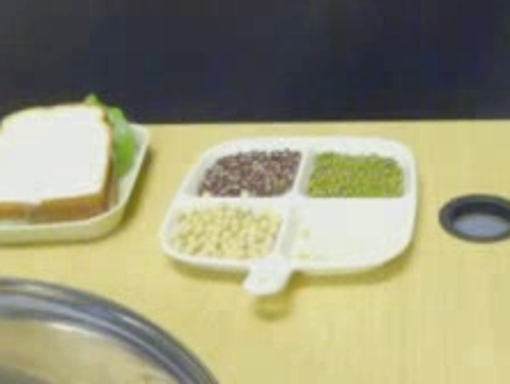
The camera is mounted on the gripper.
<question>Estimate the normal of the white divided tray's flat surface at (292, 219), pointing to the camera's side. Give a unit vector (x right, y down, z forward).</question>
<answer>x=-0.14, y=-0.83, z=-0.53</answer>
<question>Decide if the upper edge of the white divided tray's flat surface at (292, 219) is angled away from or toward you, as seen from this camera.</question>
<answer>away</answer>
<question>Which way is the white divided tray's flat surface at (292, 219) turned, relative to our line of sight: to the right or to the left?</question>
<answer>left</answer>
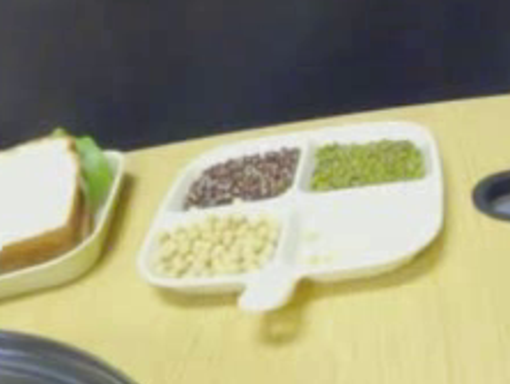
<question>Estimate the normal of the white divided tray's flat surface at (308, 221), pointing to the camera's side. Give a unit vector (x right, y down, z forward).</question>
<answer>x=-0.28, y=-0.84, z=-0.45</answer>
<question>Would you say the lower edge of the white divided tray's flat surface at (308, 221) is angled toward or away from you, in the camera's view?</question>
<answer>toward</answer>
